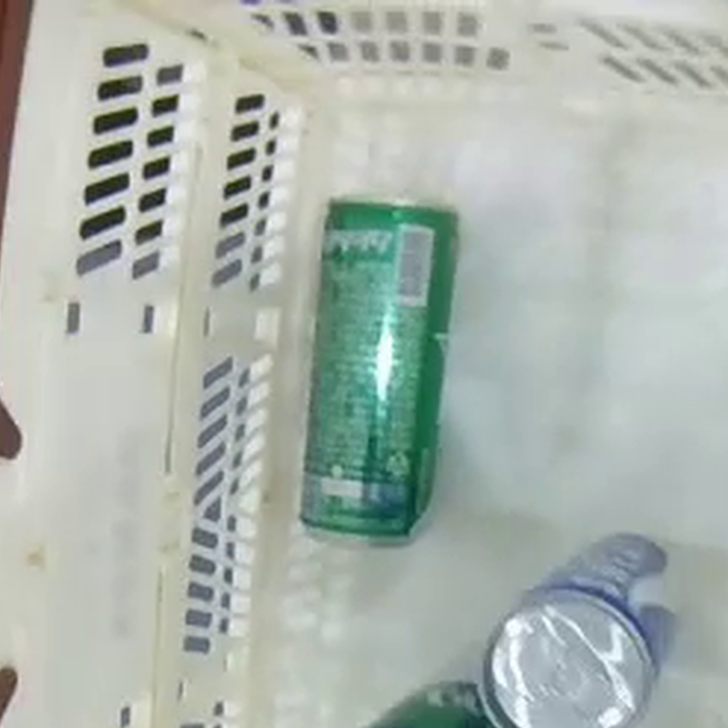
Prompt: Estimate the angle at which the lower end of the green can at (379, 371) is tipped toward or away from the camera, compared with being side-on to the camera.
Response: 3° away from the camera

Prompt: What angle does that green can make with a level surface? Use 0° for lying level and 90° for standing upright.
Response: 0°

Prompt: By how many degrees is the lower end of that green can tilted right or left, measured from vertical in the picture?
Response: 4° left

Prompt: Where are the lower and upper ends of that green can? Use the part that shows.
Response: (369, 540) and (391, 201)

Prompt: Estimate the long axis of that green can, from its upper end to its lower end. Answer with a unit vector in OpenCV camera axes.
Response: x=-0.06, y=1.00, z=0.04

